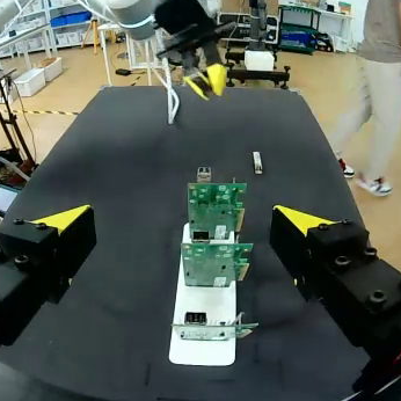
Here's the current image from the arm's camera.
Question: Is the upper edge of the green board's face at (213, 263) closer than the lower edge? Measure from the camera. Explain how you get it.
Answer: Normal (right, down, forward): x=-0.03, y=0.77, z=-0.64
Result: Yes

